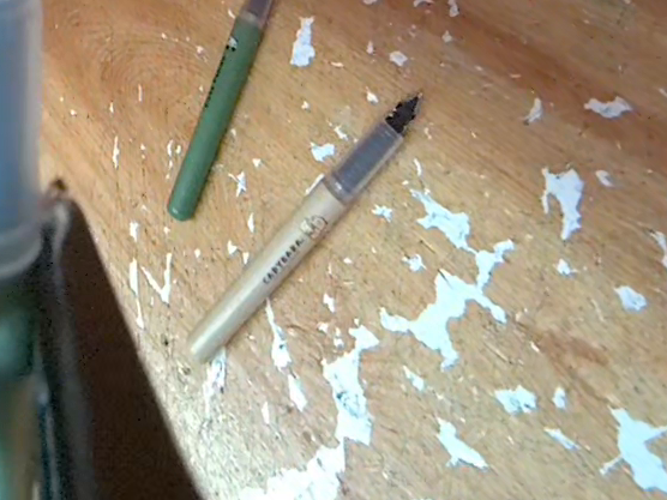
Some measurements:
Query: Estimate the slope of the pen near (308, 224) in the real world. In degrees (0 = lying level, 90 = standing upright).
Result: 0°.
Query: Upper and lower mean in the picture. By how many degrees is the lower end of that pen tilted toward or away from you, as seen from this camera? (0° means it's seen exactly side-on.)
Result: Away by 14°.
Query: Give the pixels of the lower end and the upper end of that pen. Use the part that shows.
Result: (192, 355) and (419, 98)
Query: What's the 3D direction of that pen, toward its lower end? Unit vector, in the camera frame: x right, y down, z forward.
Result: [-0.69, 0.69, 0.22]
